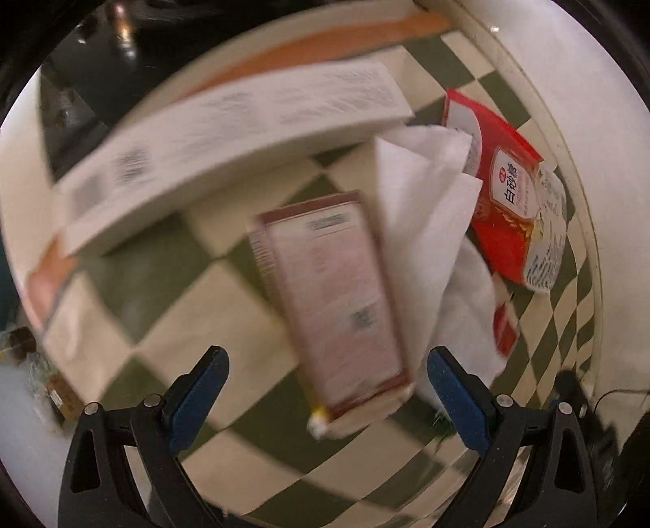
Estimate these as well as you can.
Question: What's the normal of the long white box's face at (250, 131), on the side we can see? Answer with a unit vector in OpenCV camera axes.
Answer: (0.25, 0.03, -0.97)

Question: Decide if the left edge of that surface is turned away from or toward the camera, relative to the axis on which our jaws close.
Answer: toward the camera

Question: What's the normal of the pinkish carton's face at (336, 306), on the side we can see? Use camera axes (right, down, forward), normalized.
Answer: (0.25, 0.02, -0.97)

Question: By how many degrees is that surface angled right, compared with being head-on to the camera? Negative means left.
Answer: 18

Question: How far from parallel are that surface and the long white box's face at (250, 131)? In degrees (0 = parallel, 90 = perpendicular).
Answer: 0 deg

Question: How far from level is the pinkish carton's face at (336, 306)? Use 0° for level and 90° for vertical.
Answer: 2 deg

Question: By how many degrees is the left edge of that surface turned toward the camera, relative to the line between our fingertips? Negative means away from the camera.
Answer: 14

